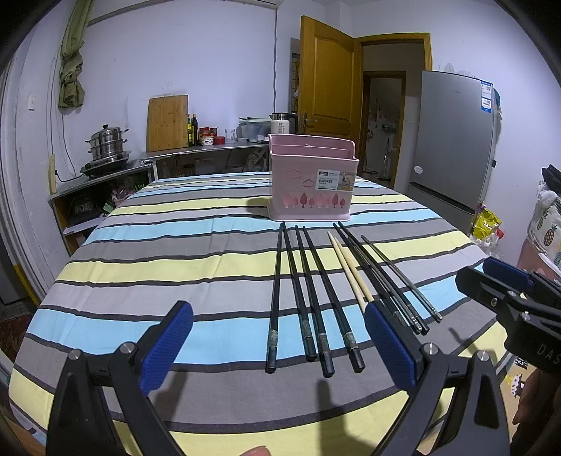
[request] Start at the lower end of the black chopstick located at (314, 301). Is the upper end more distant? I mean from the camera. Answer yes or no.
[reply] yes
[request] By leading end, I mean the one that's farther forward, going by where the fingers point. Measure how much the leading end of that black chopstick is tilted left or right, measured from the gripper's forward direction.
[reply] 2° left
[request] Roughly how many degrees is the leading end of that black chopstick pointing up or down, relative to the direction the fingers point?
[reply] 16° up
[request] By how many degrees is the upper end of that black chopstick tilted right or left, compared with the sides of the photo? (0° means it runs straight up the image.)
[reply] 13° left
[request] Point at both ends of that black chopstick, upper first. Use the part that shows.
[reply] (296, 225) and (329, 377)
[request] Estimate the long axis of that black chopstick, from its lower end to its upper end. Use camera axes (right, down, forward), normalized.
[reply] (-0.05, -0.47, 0.88)
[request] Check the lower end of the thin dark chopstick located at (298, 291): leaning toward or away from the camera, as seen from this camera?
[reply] toward
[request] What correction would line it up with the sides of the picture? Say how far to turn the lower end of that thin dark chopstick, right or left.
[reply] turn it 12° left
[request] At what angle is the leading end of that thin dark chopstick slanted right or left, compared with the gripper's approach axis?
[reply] 4° left
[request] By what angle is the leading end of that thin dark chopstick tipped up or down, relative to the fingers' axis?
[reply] 16° up
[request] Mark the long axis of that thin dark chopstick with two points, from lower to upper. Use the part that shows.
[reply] (312, 361) and (283, 221)
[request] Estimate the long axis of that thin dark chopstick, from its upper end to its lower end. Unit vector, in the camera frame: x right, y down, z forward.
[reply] (0.09, 0.47, -0.88)
